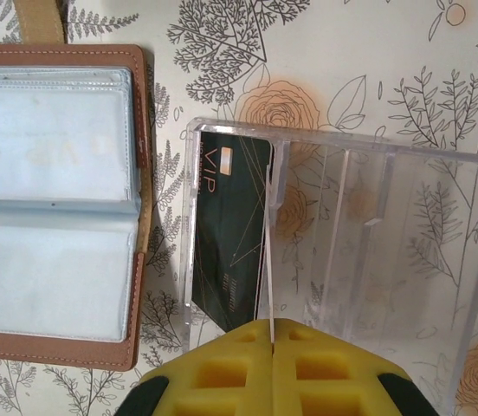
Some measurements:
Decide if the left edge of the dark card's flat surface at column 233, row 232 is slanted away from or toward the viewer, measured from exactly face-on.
Away from the viewer.

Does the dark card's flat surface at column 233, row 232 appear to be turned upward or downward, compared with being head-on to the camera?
Downward.

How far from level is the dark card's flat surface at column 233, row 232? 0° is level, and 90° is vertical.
43 degrees.

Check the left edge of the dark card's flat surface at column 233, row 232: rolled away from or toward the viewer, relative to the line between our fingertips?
Away from the viewer.

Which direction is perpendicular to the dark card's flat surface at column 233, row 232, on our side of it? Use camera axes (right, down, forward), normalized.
(-0.80, 0.10, -0.59)

